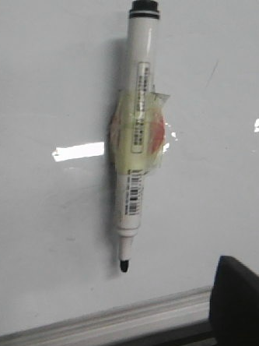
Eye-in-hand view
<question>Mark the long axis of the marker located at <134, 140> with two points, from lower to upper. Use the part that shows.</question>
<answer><124, 271> and <145, 0></answer>
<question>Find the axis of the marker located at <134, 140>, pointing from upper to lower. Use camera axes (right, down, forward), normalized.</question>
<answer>x=-0.08, y=0.98, z=0.18</answer>
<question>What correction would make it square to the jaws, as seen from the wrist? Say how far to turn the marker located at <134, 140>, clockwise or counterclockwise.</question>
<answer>turn it 1 degree CCW</answer>
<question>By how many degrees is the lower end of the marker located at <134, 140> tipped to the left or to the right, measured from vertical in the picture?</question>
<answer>5 degrees left</answer>
